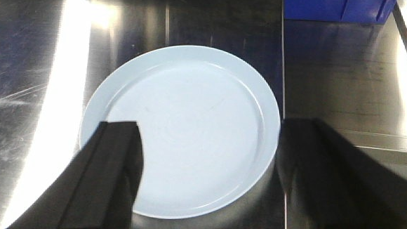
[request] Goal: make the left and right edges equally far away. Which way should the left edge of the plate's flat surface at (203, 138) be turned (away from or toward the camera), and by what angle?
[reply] turn it 5° toward the camera
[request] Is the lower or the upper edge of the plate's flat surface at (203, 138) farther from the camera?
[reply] upper
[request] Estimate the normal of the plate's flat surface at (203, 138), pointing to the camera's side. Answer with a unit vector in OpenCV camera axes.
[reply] [-0.08, -0.57, -0.82]
